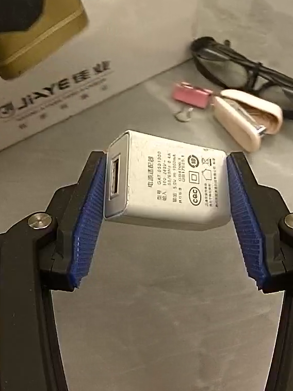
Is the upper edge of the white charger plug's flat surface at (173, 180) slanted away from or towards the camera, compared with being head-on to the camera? Away
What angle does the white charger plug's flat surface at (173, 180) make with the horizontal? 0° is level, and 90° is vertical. 27°
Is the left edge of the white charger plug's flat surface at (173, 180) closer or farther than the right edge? Closer
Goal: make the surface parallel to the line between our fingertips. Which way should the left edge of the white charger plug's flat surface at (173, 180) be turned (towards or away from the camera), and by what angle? Turn it 24° away from the camera
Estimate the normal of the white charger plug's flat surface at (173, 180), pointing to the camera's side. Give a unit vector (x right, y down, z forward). (0.37, -0.25, -0.89)
